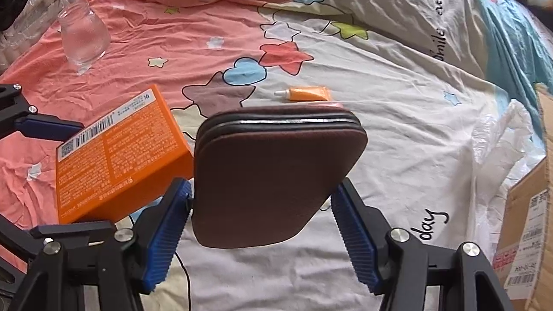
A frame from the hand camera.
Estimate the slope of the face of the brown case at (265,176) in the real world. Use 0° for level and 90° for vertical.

79°.

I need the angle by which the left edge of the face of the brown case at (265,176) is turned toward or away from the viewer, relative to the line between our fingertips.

8° toward.

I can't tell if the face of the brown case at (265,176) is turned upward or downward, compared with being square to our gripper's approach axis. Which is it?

Down.

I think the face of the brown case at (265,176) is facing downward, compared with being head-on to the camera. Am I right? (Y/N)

Y

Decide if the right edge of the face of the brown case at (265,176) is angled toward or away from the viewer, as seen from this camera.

Away.

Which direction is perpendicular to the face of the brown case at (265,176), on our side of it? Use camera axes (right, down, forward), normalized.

x=0.18, y=0.75, z=-0.63

